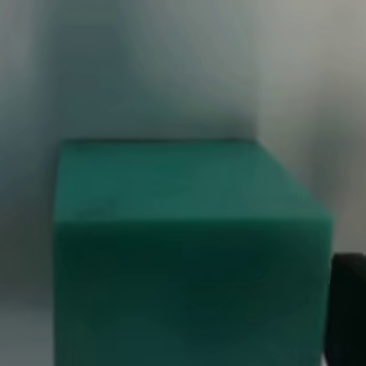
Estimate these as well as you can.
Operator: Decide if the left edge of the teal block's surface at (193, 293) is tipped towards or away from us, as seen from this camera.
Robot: towards
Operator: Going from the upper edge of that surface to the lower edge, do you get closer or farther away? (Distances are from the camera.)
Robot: farther away
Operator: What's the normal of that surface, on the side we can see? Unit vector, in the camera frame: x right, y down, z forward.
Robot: (0.17, 0.32, -0.93)
